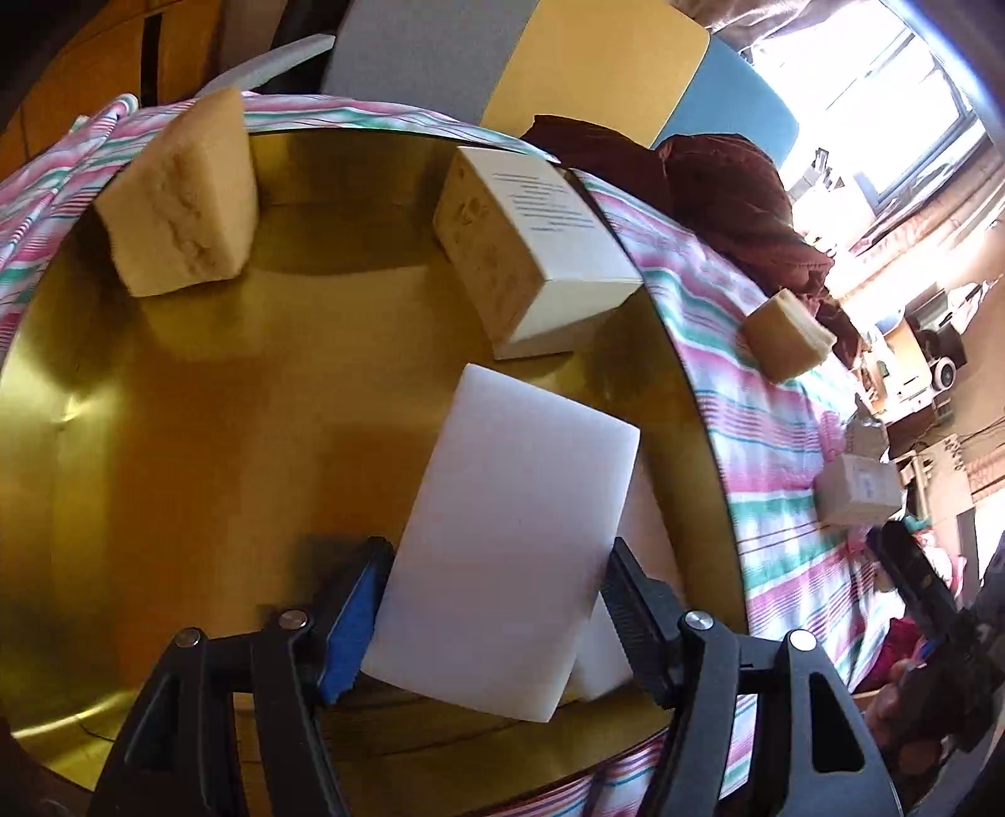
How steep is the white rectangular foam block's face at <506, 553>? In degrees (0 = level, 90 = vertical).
17°
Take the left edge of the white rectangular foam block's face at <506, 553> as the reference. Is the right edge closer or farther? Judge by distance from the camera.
farther
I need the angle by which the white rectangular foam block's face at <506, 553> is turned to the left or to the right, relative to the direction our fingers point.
right by 6°
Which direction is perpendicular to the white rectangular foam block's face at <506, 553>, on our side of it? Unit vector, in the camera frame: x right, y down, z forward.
[0.13, -0.32, -0.94]
